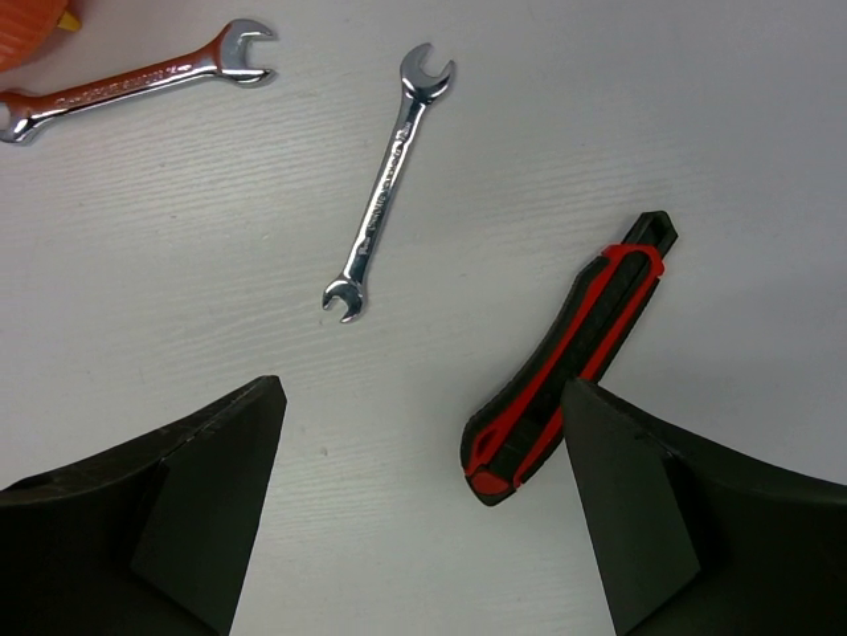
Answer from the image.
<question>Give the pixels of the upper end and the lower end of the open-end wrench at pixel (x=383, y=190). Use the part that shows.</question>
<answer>(x=435, y=46) and (x=336, y=320)</answer>
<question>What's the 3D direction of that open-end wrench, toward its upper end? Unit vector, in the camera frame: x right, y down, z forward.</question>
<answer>[0.35, -0.92, -0.16]</answer>
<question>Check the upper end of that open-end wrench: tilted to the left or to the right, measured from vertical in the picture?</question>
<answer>right</answer>
